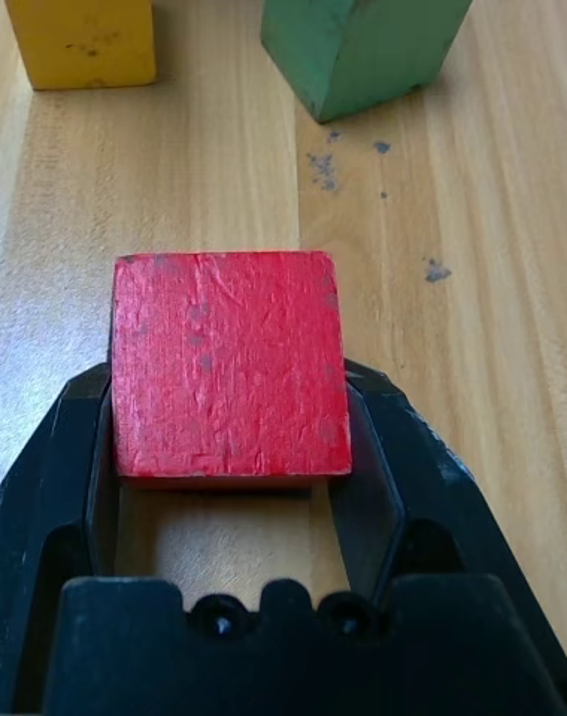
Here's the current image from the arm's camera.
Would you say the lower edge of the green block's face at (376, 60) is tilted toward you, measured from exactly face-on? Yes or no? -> No.
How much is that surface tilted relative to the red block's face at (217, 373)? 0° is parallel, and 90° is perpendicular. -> 80°.
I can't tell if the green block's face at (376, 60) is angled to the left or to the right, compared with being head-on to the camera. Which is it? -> To the right.
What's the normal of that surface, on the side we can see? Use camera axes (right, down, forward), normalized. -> [0.45, 0.84, -0.30]
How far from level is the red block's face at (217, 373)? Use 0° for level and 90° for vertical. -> 11°.
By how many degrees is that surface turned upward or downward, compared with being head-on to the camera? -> Upward by 12°.
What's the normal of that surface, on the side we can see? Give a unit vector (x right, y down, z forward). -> [0.15, -0.23, -0.96]
